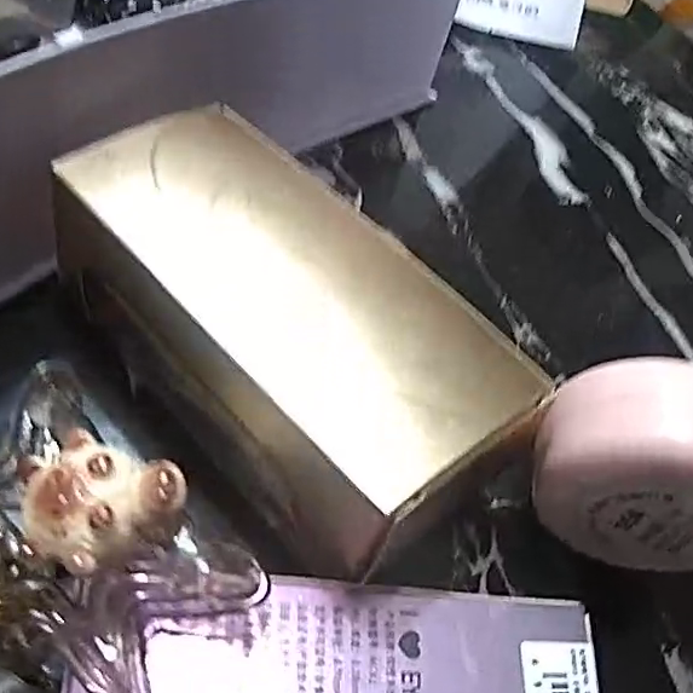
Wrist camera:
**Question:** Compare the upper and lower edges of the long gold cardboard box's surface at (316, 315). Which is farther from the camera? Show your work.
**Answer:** Normal (right, down, forward): [0.20, -0.64, -0.74]
Result: upper

